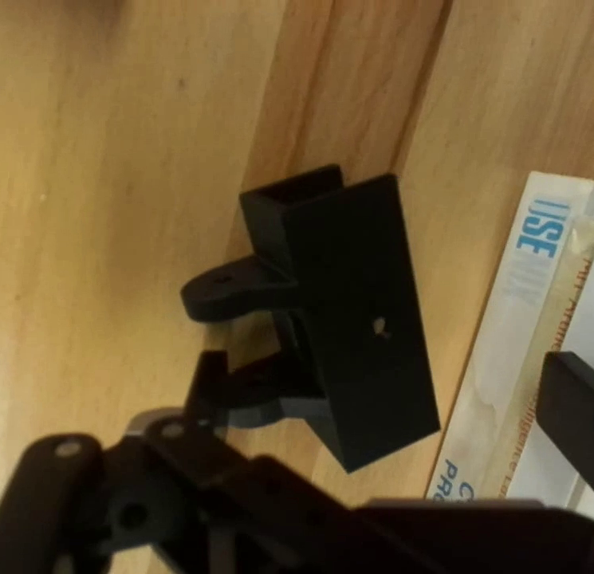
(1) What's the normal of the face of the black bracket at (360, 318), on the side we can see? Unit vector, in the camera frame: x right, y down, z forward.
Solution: [0.31, 0.29, -0.90]
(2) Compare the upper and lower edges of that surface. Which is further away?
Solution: lower
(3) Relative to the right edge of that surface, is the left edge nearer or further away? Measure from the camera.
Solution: nearer
